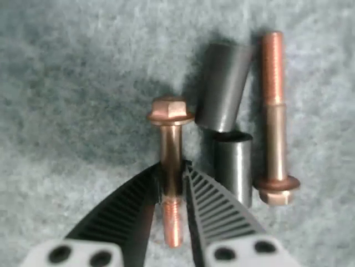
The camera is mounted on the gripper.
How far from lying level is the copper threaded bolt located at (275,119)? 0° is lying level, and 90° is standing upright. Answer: 4°.
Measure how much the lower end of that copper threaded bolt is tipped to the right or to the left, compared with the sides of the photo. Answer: 3° right.
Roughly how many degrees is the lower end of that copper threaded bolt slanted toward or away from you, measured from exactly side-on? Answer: 12° away.
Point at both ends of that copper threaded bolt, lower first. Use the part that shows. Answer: (280,205) and (270,32)
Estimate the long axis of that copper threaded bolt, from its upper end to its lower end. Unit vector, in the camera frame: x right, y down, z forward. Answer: [0.13, 0.97, 0.20]
